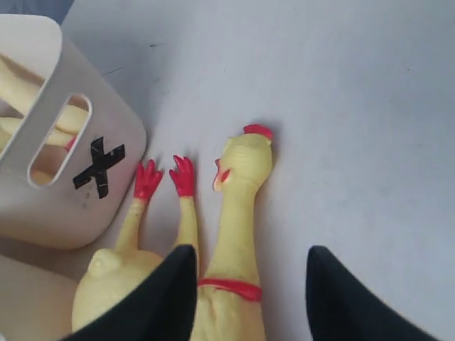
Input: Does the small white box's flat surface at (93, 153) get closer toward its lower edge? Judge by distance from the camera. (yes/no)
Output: No.
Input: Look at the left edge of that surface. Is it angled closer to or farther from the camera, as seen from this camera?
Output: Closer.
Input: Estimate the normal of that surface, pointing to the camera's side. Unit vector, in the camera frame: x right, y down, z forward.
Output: (0.89, 0.21, -0.41)
